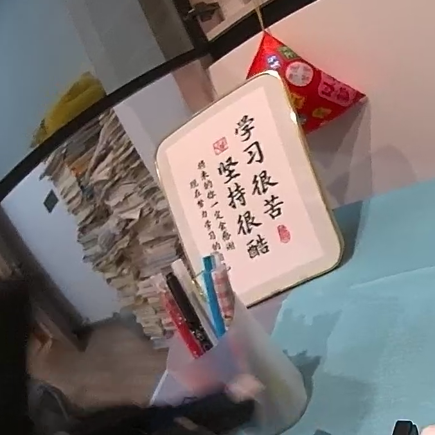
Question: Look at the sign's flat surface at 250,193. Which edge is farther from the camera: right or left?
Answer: the left edge

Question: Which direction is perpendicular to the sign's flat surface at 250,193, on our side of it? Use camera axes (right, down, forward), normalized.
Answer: (-0.54, 0.08, -0.84)

